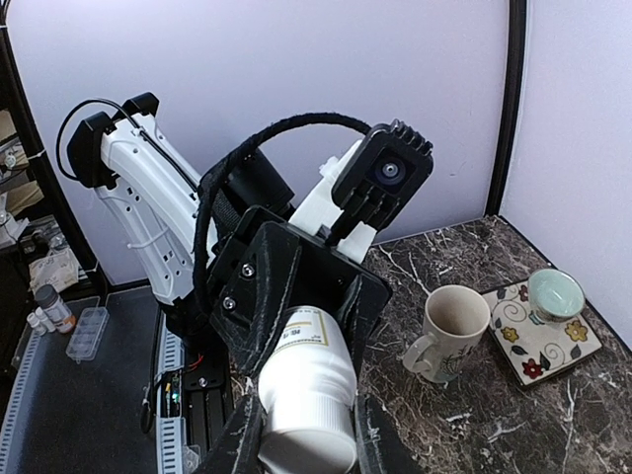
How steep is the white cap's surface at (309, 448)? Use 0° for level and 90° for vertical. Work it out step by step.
Normal (right, down, forward): (0.00, 0.16, -0.99)
Up: (-0.07, -0.79, -0.61)
Result: 62°
